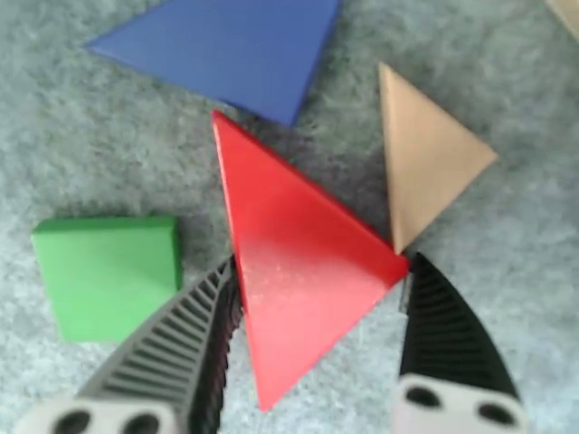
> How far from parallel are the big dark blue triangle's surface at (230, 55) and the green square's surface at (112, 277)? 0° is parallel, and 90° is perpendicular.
4°
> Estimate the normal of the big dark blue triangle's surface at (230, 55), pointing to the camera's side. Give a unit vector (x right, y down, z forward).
(0.08, 0.39, -0.92)
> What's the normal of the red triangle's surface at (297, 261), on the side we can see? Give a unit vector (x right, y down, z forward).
(0.17, 0.39, -0.90)
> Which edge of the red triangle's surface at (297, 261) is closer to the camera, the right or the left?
the left edge
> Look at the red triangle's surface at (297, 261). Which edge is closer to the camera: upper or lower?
the upper edge
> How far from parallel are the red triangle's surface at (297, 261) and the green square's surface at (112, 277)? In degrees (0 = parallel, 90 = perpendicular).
3°
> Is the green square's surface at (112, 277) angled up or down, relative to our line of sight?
down
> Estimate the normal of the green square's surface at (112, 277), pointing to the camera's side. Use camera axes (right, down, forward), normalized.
(0.13, 0.43, -0.89)
